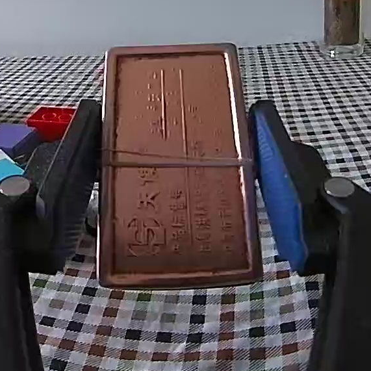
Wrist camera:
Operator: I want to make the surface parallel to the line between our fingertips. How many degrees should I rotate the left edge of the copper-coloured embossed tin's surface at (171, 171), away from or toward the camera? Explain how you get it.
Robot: Normal (right, down, forward): [0.01, -0.26, -0.97]
Line between the fingertips: [1.00, -0.01, 0.03]
Result: turn it 1° toward the camera
